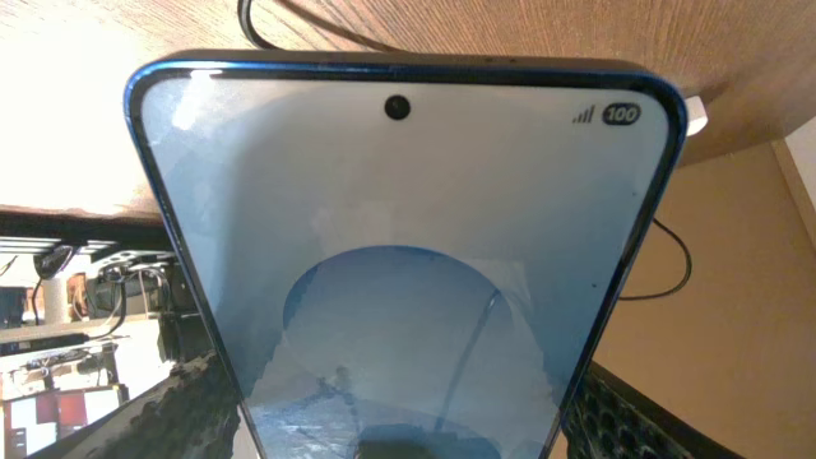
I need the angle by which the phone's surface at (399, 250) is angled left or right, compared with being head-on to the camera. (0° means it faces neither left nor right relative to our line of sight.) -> 5 degrees left
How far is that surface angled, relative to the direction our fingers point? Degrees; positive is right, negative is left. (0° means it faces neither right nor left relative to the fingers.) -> -3
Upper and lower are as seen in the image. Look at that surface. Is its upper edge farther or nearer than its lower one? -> nearer
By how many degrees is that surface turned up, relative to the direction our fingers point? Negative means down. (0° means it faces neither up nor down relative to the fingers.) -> -6
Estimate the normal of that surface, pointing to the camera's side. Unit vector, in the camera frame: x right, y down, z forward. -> x=-0.05, y=0.53, z=-0.84
